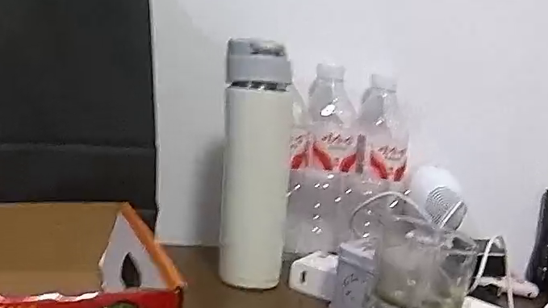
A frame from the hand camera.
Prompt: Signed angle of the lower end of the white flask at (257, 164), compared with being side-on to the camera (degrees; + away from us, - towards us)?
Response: 7

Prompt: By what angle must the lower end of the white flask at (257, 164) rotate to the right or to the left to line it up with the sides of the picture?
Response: Turn it right by 3 degrees.

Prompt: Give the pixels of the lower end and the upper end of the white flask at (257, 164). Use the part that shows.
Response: (246, 288) and (259, 40)

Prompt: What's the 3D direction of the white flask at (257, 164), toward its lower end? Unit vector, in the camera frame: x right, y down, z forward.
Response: (-0.10, 0.99, 0.09)

